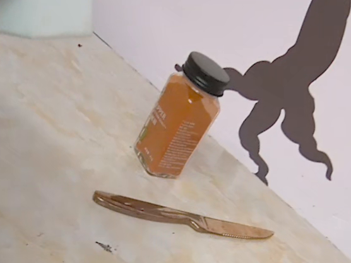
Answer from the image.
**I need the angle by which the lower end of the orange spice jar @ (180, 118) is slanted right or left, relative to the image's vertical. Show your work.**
Ends: lower (150, 173); upper (212, 59)
Result: 28 degrees left

